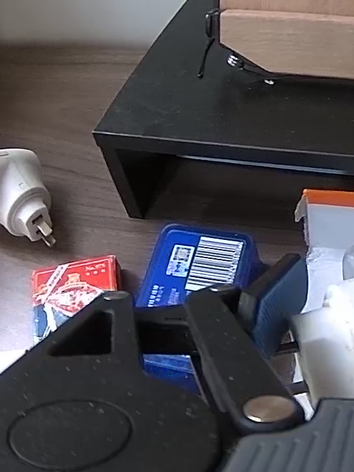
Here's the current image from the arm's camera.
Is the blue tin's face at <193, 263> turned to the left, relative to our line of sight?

Yes

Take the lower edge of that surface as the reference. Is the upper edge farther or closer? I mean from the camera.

Farther

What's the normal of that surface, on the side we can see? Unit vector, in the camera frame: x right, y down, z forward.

[-0.23, -0.60, -0.77]

